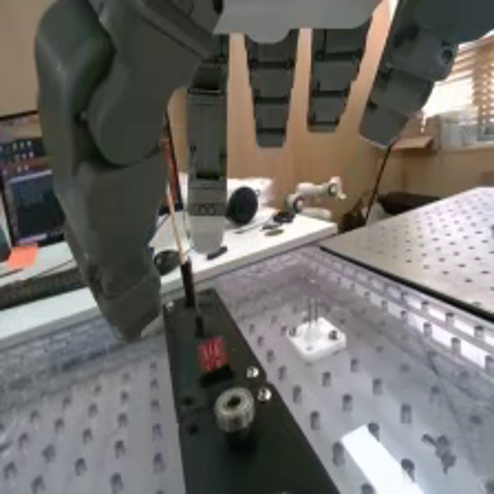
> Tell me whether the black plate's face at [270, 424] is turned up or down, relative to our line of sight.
Up
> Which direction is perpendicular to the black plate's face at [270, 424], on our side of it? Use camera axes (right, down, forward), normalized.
[-0.16, -0.96, -0.23]
